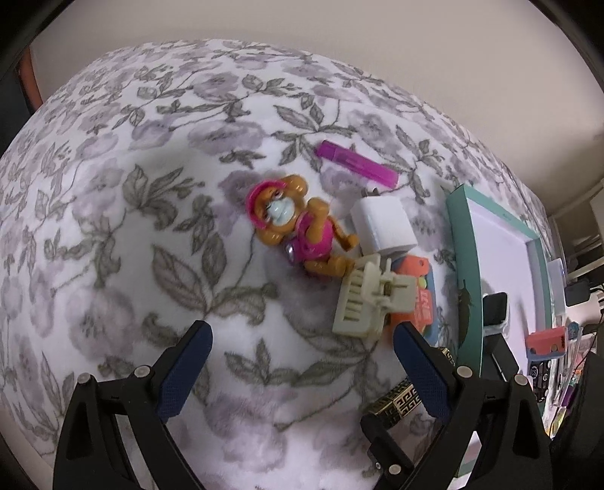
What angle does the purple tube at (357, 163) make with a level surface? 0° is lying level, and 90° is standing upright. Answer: 0°
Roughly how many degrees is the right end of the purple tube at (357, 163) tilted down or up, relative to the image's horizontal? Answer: Down by 25°
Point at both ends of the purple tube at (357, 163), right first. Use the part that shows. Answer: (397, 183) and (317, 146)
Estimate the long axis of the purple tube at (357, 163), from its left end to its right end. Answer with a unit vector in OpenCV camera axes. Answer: x=0.93, y=0.37, z=0.05
